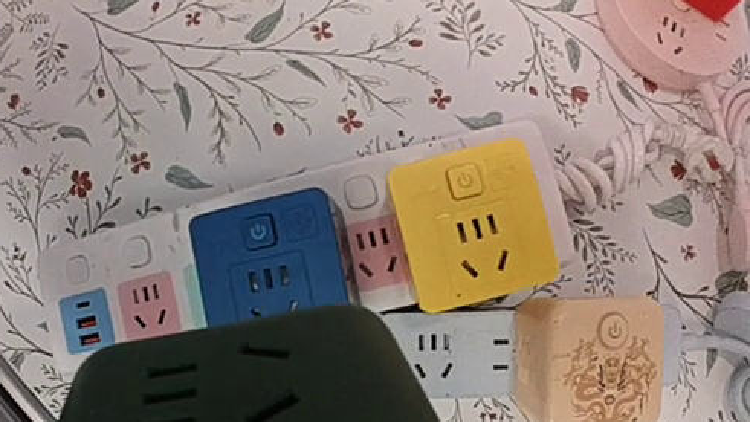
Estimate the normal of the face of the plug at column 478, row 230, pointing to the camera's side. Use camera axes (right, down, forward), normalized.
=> x=-0.02, y=-0.12, z=-0.99
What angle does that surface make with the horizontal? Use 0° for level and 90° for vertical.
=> 2°
